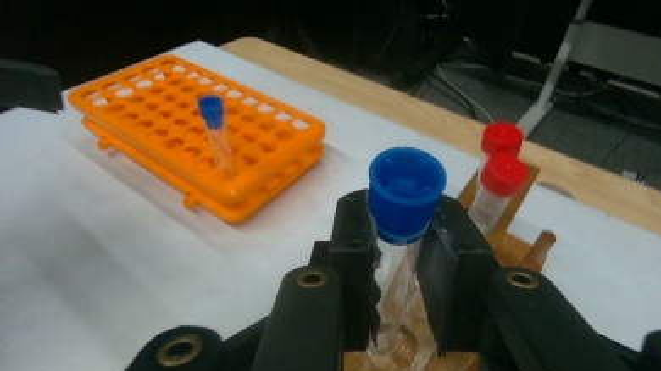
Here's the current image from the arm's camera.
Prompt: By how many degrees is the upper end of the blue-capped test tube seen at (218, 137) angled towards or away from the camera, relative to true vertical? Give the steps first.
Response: Ends: upper (208, 95); lower (227, 177)
Axis, lower to upper (right, down, forward): (0.04, -0.69, -0.72)
Up: (-0.02, -0.73, -0.69)
Result: 4 degrees towards.

